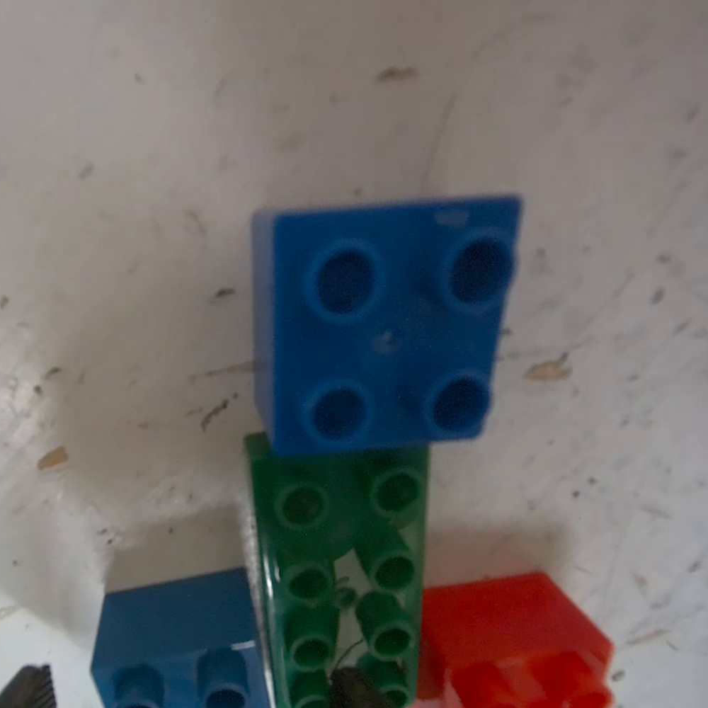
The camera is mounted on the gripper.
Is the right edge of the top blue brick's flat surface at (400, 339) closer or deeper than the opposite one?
deeper
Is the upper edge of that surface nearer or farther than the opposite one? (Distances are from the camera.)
nearer
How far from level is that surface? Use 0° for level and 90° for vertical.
3°
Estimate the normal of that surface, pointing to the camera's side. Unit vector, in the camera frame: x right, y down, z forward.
x=0.28, y=0.25, z=-0.93
